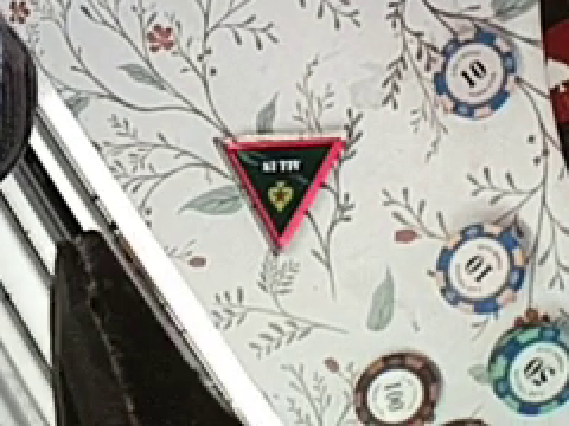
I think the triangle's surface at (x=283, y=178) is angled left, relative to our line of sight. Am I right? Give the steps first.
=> Normal (right, down, forward): [-0.19, 0.06, -0.98]
Result: yes
